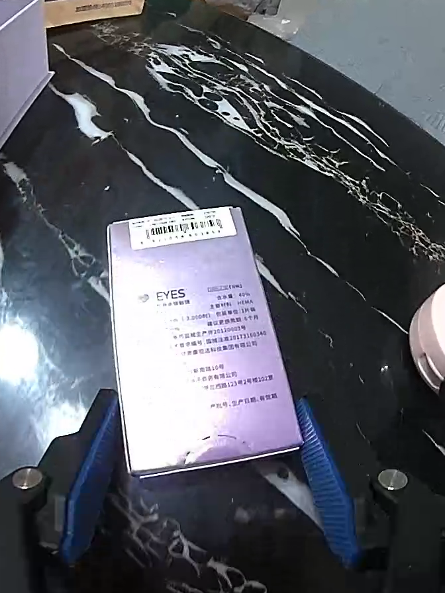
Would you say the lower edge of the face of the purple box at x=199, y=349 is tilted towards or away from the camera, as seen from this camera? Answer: Towards.
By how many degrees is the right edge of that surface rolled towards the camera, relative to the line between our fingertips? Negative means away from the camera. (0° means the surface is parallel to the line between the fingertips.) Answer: -1
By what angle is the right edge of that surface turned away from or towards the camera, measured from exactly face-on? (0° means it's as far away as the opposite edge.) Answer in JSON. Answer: {"direction": "away", "degrees": 1}
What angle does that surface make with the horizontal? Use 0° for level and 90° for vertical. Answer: 7 degrees.
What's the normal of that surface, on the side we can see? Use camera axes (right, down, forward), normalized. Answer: x=0.06, y=-0.51, z=-0.86
